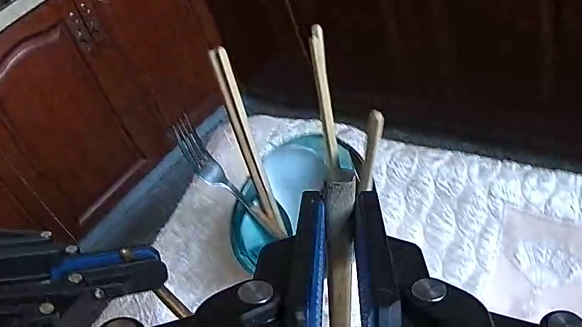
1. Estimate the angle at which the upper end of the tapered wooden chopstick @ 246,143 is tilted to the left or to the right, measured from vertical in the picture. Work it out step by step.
Ends: upper 216,47; lower 280,238
Result: 18 degrees to the left
